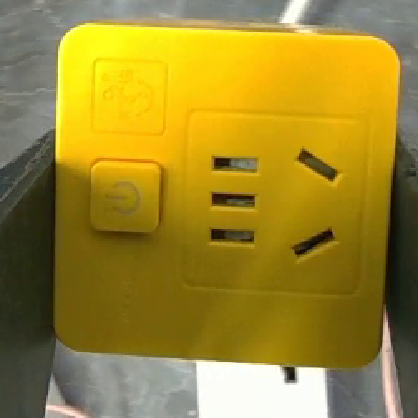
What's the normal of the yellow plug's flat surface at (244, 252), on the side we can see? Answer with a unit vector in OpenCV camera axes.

x=-0.08, y=0.26, z=-0.96

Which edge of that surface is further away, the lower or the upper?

lower

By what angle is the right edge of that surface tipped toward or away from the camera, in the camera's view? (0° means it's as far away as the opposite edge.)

2 degrees toward

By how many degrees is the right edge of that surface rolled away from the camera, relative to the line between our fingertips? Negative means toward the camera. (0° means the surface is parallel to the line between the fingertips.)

-3

